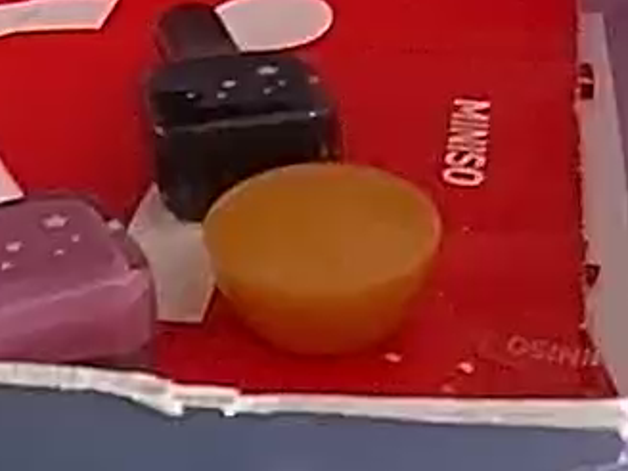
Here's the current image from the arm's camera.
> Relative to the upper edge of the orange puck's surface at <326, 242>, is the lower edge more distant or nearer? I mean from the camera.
Nearer
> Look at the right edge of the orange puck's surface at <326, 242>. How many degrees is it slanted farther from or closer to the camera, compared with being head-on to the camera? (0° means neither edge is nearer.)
Closer by 4 deg
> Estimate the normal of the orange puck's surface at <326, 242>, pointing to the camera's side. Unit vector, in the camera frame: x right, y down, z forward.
(-0.05, -0.80, -0.60)
